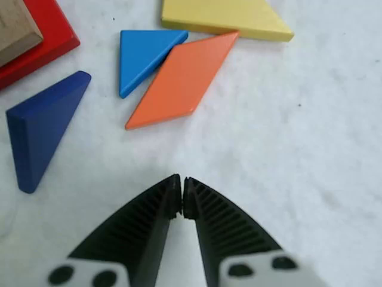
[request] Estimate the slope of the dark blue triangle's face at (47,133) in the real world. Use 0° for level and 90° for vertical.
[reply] 85°
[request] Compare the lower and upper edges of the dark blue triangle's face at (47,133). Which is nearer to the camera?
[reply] upper
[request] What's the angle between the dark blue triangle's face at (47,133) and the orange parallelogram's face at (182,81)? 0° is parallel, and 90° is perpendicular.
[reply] 84°
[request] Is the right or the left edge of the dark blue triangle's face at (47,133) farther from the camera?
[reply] right
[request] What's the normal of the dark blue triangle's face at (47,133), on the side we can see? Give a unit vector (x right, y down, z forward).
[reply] (0.91, 0.39, -0.12)
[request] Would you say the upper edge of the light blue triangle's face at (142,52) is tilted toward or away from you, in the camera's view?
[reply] away
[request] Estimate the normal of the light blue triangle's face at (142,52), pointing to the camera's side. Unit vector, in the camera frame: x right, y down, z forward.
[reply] (-0.02, -0.11, -0.99)
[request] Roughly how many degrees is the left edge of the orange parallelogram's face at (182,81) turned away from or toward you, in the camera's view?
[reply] 0°
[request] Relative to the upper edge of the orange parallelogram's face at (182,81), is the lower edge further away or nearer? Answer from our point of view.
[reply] nearer
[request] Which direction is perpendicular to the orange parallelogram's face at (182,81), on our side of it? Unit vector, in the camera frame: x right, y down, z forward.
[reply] (0.03, -0.09, -1.00)
